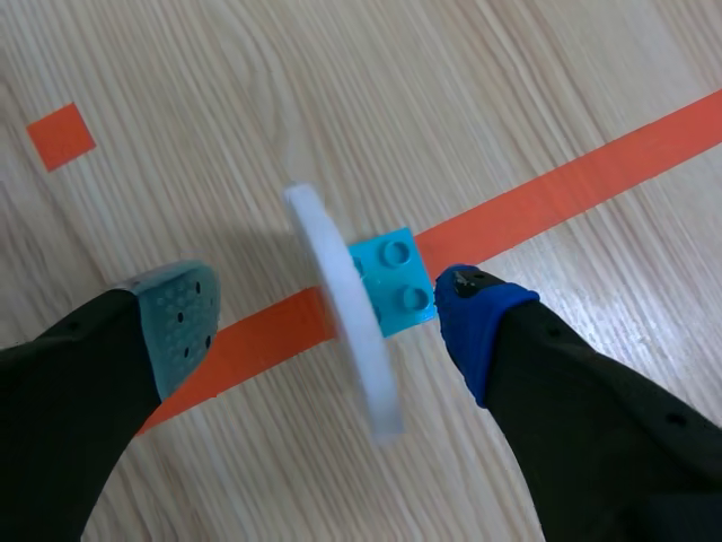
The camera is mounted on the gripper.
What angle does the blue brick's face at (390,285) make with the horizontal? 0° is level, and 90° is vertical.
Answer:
1°.
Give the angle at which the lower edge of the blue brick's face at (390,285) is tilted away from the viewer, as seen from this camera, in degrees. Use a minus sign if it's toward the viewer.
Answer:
-4
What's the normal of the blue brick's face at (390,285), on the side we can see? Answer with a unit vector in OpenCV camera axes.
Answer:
x=0.03, y=-0.10, z=-0.99
